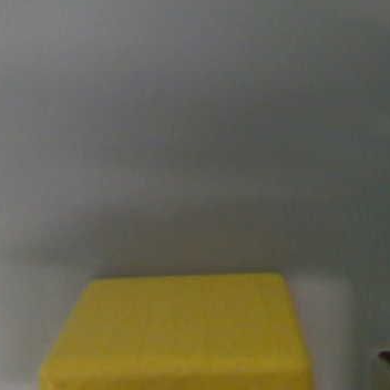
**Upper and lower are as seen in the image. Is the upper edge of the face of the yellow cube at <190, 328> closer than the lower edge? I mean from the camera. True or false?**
false

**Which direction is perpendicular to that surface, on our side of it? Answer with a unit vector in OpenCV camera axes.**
(-0.07, -0.97, -0.25)

